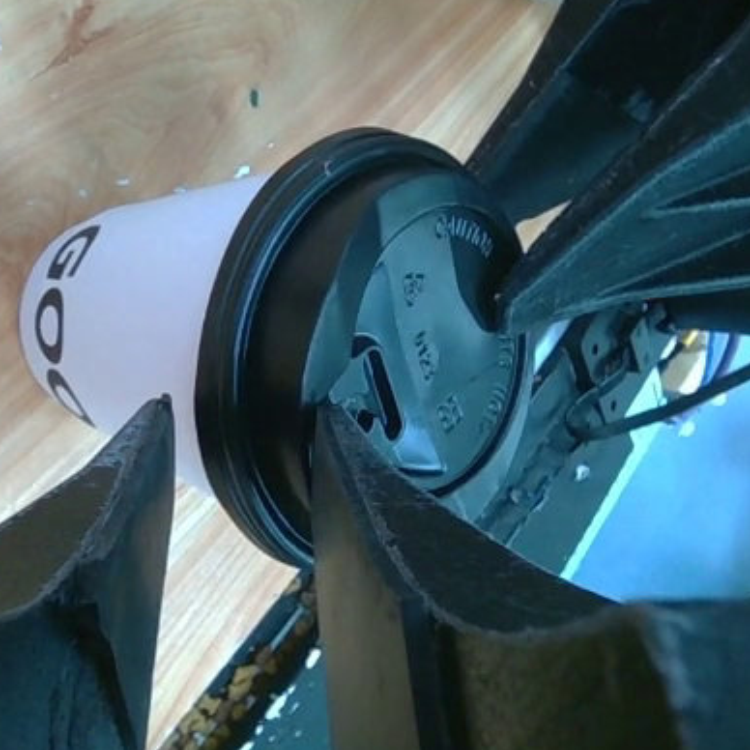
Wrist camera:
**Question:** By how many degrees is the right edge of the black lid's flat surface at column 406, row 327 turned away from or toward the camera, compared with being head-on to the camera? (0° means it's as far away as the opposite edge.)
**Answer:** 54° away

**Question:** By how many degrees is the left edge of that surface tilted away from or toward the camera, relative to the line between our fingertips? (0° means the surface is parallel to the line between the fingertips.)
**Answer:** 42° toward

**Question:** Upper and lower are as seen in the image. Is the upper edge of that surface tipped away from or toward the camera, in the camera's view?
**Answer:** Toward

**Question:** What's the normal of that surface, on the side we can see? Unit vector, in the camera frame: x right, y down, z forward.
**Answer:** [0.78, 0.15, -0.61]

